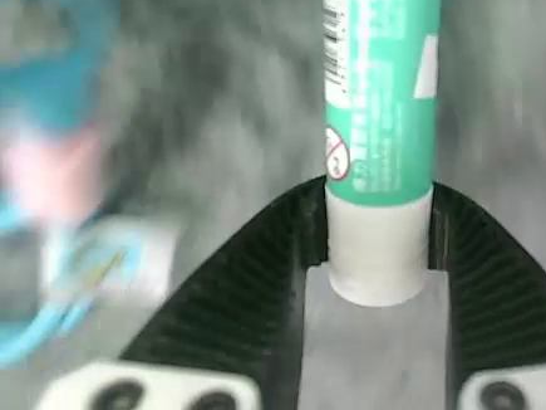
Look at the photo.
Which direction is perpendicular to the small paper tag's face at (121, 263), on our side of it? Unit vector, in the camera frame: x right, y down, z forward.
(-0.18, 0.63, -0.75)
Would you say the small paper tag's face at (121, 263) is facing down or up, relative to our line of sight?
down
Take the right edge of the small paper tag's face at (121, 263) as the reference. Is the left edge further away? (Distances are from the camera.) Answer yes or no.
yes
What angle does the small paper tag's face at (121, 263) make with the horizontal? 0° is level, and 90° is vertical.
2 degrees
